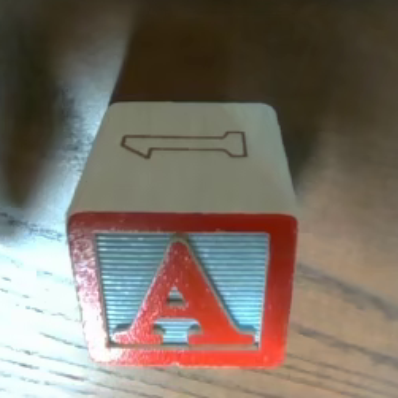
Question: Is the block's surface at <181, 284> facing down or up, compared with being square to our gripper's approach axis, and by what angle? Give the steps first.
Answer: Normal (right, down, forward): x=-0.03, y=0.59, z=-0.81
Fingers: x=-0.01, y=-0.58, z=0.81
Result: 0°

